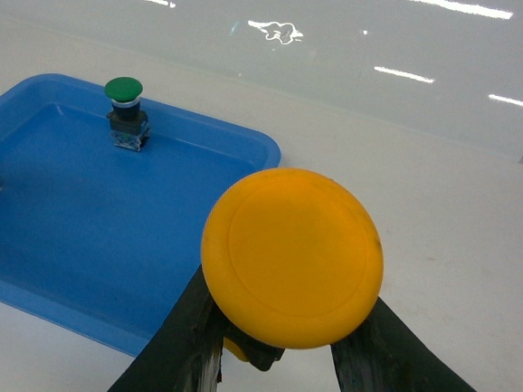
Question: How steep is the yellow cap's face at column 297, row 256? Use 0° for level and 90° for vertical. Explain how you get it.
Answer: Normal (right, down, forward): (0.10, -0.44, -0.89)
Up: (0.15, -0.65, -0.75)
Result: 15°

